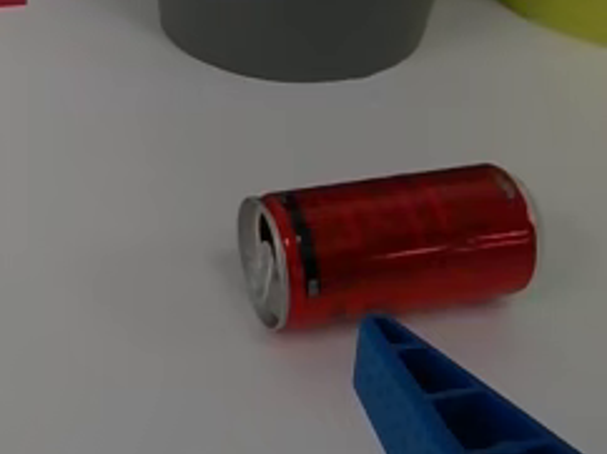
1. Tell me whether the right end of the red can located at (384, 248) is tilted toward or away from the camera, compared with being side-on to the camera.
away
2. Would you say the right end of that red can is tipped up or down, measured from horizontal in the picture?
up
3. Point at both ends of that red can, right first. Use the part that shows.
(536, 221) and (244, 273)
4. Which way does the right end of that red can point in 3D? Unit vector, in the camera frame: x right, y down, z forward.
[0.92, -0.18, 0.34]
